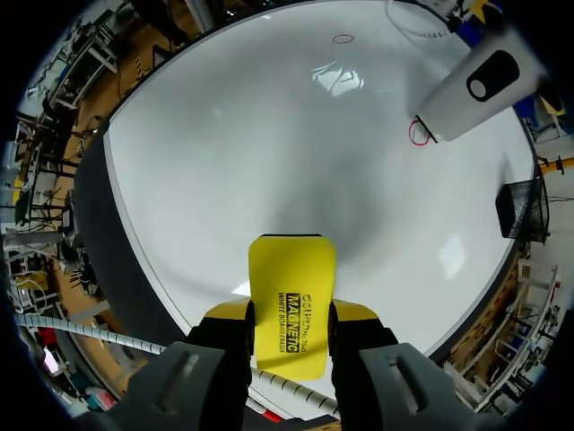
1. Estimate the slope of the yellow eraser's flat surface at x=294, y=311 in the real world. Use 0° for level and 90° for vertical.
4°
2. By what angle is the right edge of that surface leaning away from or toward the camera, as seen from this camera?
Toward the camera by 3°
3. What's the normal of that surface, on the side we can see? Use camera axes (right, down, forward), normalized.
(-0.08, -0.08, -0.99)
